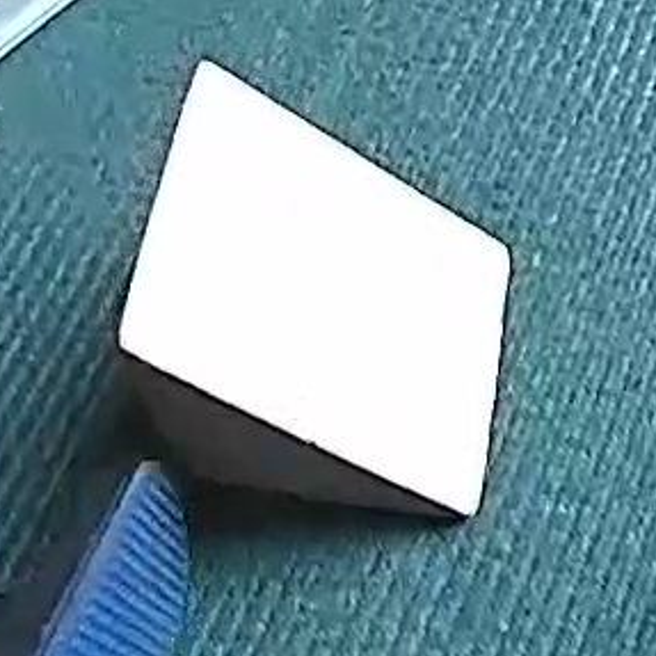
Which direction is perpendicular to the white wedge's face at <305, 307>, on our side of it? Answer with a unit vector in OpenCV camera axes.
[0.60, -0.25, -0.76]
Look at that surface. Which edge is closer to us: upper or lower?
lower
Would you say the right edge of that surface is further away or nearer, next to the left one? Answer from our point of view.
further away
